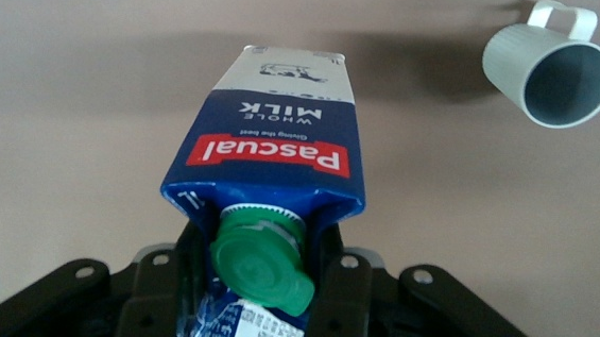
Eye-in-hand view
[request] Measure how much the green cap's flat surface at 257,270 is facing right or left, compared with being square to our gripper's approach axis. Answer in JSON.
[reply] {"direction": "left", "degrees": 14}
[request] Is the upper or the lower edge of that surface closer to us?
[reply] Upper
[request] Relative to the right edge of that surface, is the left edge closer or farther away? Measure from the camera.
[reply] Farther away
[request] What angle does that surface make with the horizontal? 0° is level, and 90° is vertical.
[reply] 11 degrees
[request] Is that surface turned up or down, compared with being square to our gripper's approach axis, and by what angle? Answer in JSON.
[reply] {"direction": "down", "degrees": 18}
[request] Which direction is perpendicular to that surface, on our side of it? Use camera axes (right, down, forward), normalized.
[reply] x=-0.22, y=0.55, z=-0.81
